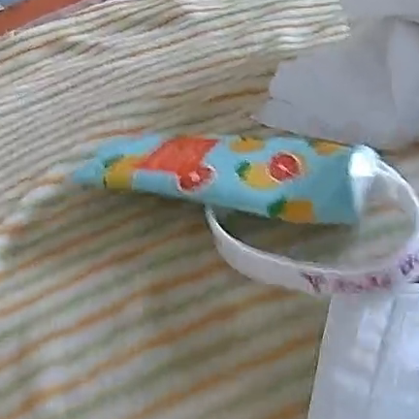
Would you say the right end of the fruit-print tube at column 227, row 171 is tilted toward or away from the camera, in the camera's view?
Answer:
toward the camera
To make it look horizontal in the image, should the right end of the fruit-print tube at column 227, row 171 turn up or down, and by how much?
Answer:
turn it up by 6°
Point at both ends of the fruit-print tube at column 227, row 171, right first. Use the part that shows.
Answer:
column 379, row 193 and column 74, row 162
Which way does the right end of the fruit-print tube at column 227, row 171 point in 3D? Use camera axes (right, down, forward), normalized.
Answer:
[0.94, 0.13, -0.32]
